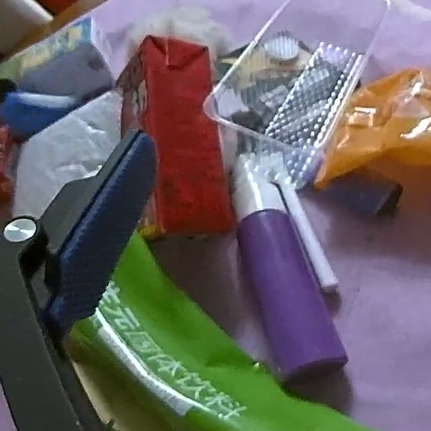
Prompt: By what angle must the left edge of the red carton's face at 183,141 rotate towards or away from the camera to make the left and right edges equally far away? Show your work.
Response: Normal (right, down, forward): x=0.43, y=-0.21, z=-0.88
Result: turn it away from the camera by 24°

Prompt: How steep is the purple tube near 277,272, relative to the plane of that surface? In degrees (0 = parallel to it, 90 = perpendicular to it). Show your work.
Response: Ends: upper 243,165; lower 315,376
Axis, lower to upper (right, down, forward): x=-0.17, y=-0.79, z=0.59
Other normal: x=0.43, y=-0.21, z=-0.88
Result: 25°

